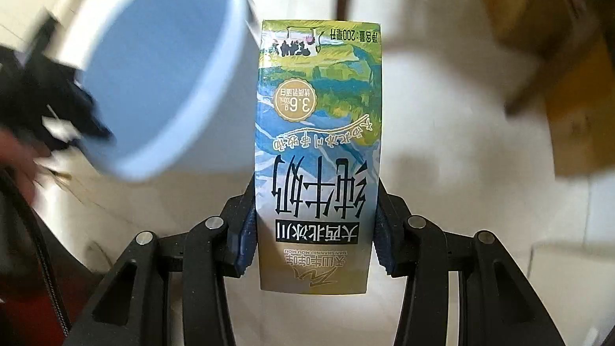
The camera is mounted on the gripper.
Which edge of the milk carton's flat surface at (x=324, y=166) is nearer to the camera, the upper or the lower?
upper
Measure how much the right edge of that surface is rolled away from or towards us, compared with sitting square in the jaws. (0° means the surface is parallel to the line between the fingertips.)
away by 2°
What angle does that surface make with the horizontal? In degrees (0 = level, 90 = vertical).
15°
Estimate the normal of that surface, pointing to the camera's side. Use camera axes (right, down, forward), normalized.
x=0.01, y=0.20, z=-0.98
